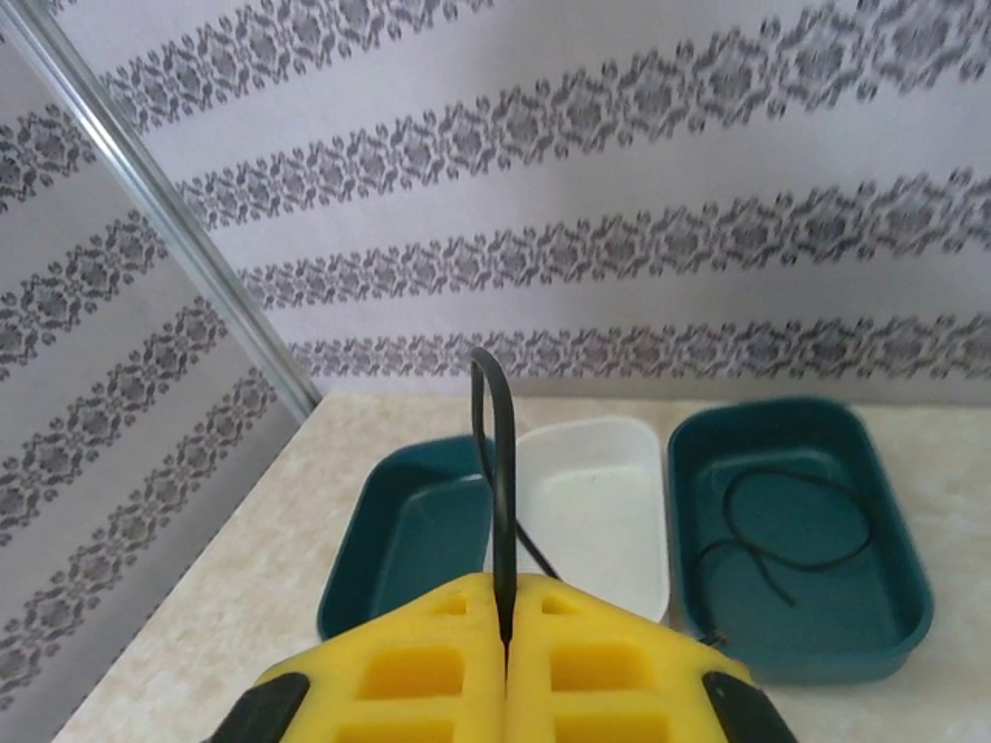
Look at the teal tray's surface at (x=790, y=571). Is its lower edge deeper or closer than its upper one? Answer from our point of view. Closer.
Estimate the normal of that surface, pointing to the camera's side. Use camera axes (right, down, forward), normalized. (-0.35, -0.74, -0.58)
